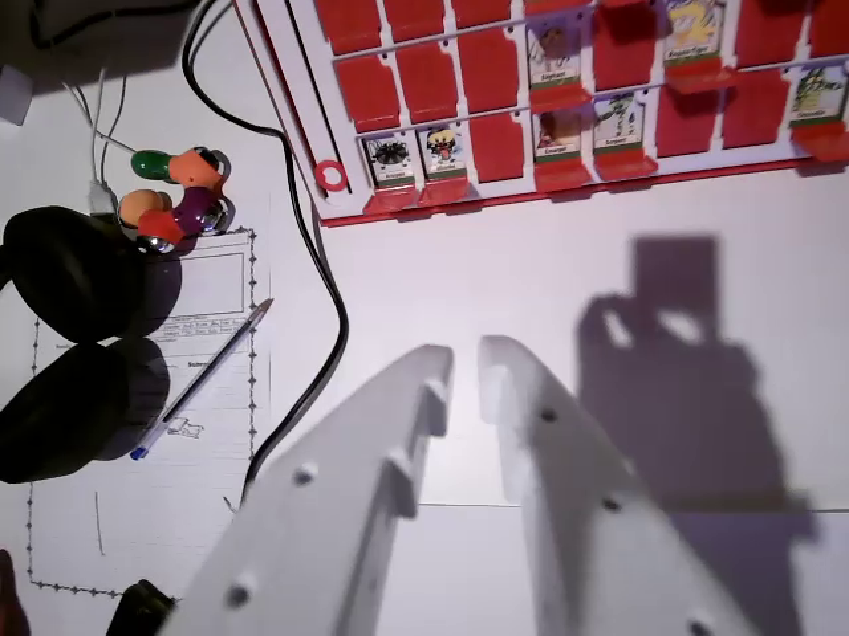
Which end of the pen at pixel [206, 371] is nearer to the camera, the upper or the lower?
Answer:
The upper end
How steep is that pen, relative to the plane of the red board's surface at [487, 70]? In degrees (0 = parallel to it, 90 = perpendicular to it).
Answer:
26 degrees
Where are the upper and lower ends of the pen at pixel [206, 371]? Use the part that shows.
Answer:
[271, 298] and [131, 458]
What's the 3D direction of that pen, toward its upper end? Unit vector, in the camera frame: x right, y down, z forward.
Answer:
(0.67, -0.73, -0.12)
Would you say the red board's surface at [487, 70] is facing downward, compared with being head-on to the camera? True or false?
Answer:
True
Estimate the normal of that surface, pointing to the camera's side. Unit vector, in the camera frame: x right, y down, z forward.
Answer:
(-0.10, 0.64, -0.76)
